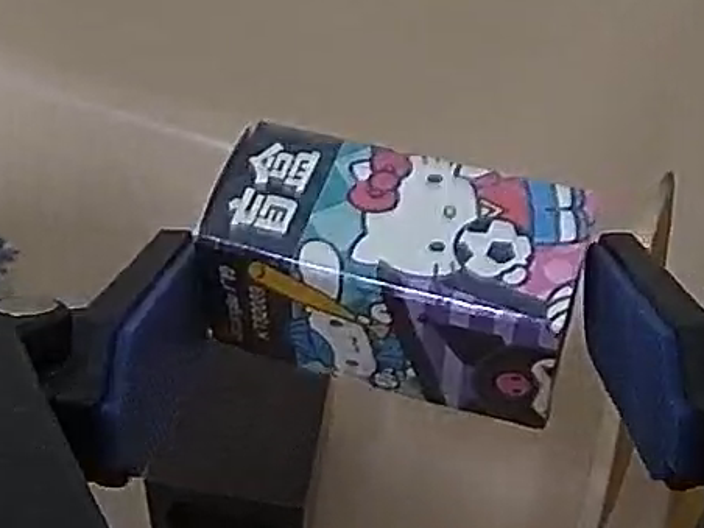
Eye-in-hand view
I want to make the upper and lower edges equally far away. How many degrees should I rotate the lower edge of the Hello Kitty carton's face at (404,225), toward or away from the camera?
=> Turn it 36° away from the camera.
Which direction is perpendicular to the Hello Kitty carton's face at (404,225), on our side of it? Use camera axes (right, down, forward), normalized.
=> x=-0.04, y=-0.56, z=-0.83
